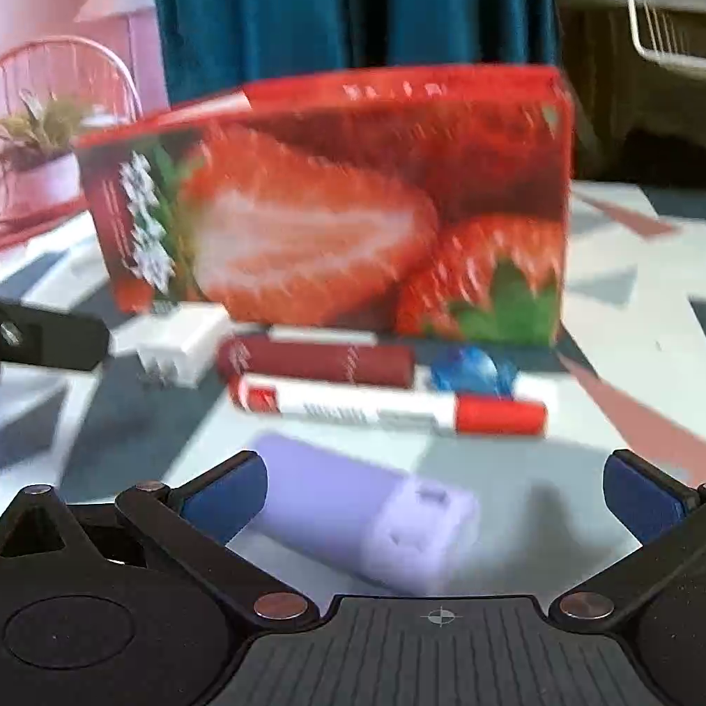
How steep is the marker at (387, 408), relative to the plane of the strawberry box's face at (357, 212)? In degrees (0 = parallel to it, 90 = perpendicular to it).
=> 2°
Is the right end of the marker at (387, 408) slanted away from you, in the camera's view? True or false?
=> false
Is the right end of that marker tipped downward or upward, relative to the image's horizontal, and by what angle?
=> 5° down
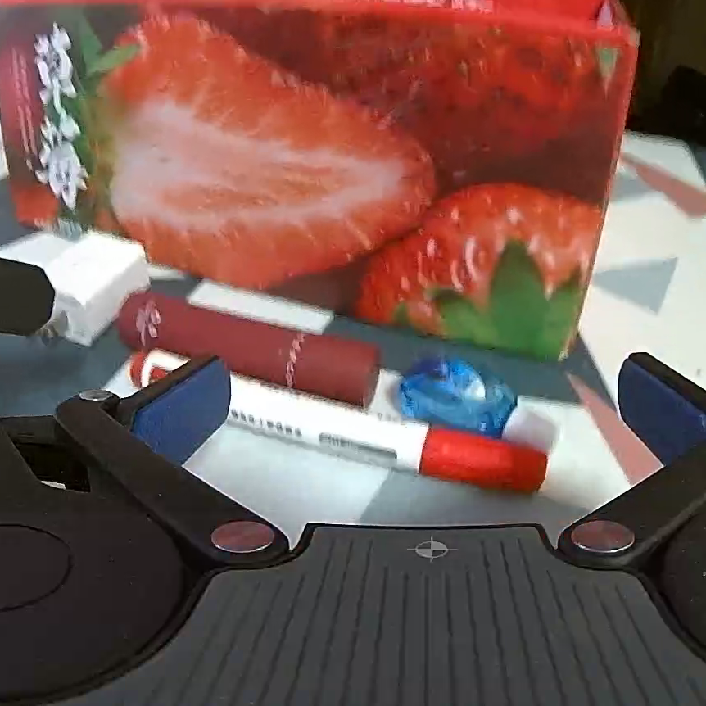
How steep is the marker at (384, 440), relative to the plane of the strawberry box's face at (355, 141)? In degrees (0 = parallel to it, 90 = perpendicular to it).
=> 2°
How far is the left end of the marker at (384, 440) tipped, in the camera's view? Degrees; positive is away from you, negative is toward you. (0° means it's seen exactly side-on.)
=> 10
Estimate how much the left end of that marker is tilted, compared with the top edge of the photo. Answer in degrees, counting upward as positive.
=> 13
